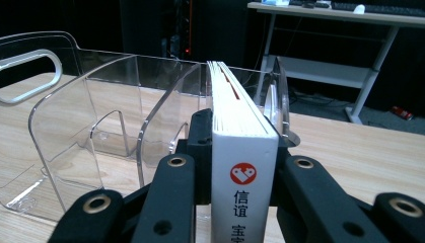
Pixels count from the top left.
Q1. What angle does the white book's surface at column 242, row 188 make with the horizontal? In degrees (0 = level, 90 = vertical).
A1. 76°.

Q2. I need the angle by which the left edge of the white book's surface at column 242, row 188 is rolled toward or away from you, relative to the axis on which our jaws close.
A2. 0°.

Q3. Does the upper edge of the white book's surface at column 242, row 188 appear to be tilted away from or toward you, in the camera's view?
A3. Toward me.

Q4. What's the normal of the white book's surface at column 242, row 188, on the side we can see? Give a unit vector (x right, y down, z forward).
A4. [0.01, 0.30, -0.95]

